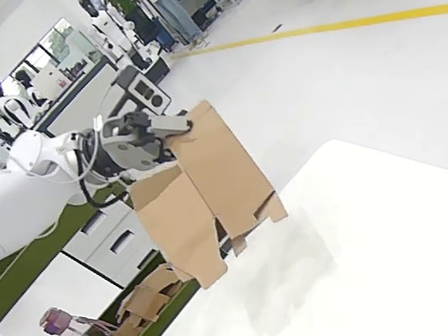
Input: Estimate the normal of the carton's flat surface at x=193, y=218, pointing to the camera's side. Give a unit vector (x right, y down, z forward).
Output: x=-0.36, y=-0.39, z=-0.85
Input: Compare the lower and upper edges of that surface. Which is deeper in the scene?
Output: Upper.
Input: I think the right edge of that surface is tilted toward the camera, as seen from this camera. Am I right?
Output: Yes.
